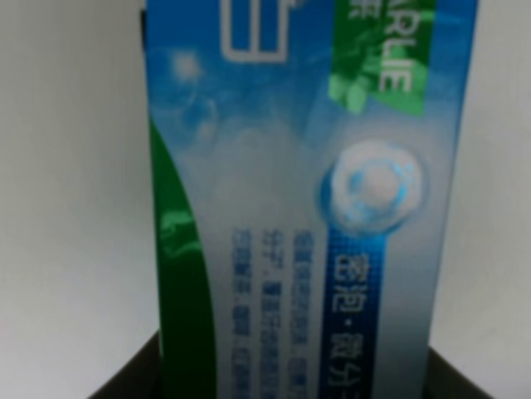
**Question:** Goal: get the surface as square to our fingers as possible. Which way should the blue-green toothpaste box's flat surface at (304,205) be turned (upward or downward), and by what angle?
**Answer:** Turn it down by 6 deg.

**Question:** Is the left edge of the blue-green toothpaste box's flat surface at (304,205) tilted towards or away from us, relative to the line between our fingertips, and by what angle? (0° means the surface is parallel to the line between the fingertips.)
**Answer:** Away by 1 deg.

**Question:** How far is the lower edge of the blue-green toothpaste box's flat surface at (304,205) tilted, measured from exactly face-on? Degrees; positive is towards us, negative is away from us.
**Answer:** -17

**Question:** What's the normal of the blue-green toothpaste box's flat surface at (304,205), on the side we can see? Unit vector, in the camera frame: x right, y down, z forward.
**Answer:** x=-0.03, y=0.28, z=-0.96

